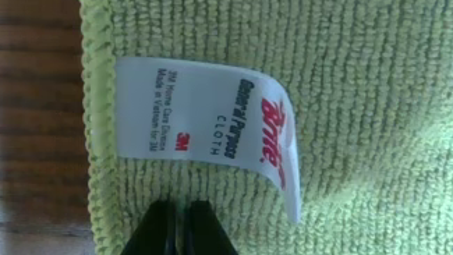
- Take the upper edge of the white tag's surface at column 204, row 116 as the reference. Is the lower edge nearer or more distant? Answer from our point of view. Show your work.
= Normal (right, down, forward): (0.09, 0.41, -0.91)
Result: more distant
